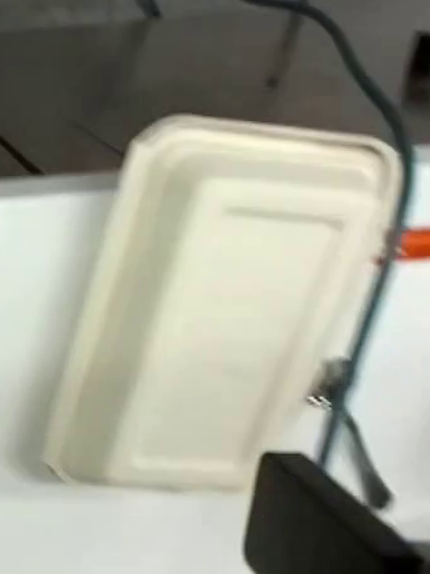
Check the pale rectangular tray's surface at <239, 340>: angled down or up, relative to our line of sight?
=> Down
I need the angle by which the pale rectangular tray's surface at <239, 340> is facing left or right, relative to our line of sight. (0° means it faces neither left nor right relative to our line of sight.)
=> 29 degrees right
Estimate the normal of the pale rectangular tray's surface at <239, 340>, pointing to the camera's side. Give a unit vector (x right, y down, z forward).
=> x=0.44, y=0.35, z=-0.83
